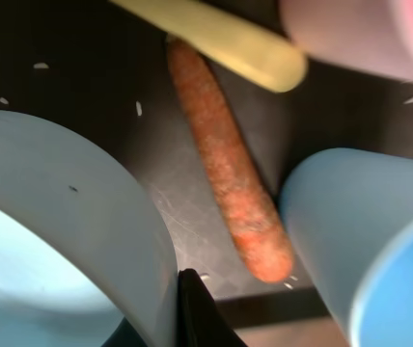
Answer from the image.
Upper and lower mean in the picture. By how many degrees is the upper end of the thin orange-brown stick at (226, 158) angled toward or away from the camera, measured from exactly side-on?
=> Toward by 15°
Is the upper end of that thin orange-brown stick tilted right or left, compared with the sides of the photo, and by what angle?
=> Left by 23°
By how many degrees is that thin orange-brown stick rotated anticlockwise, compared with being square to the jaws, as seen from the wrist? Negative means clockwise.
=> 26
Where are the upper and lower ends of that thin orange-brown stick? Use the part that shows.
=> (174, 39) and (278, 281)
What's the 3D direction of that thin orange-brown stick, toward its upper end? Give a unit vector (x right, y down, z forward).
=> x=-0.39, y=-0.89, z=-0.24
